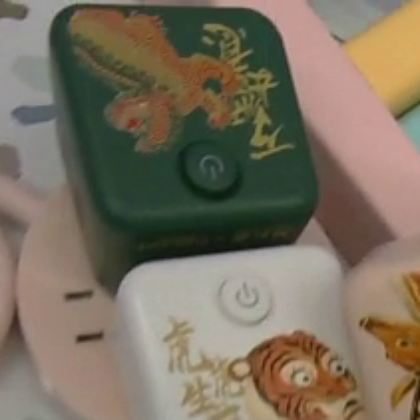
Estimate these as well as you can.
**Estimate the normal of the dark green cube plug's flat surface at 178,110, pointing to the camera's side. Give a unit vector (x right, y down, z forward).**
(0.14, -0.37, -0.92)

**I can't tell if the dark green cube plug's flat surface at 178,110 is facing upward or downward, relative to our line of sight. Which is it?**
up

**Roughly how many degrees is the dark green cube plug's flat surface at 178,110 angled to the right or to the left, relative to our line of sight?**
right by 8°

